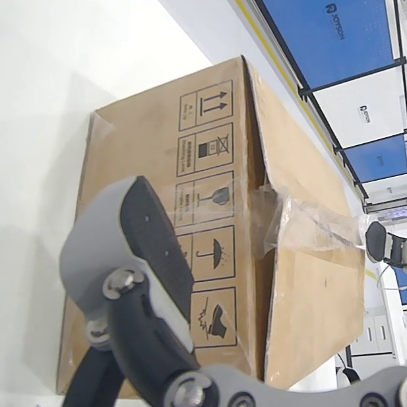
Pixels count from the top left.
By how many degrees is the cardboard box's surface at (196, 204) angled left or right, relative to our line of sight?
39 degrees left

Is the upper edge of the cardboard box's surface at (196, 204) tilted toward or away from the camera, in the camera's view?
Away from the camera

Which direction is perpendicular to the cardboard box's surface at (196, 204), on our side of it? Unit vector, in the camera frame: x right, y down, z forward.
x=-0.59, y=-0.25, z=-0.76

